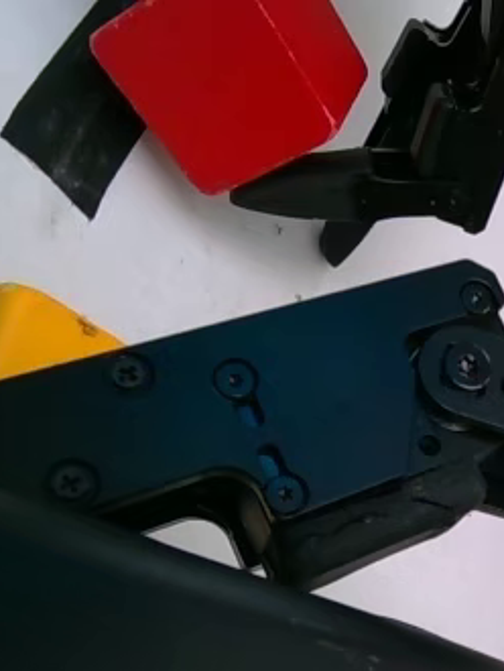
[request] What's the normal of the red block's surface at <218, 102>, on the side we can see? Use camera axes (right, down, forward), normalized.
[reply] (-0.23, 0.52, -0.82)
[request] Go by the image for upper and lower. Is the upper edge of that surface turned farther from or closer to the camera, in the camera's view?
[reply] closer
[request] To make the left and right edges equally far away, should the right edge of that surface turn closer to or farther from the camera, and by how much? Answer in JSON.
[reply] {"turn": "farther", "degrees": 16}
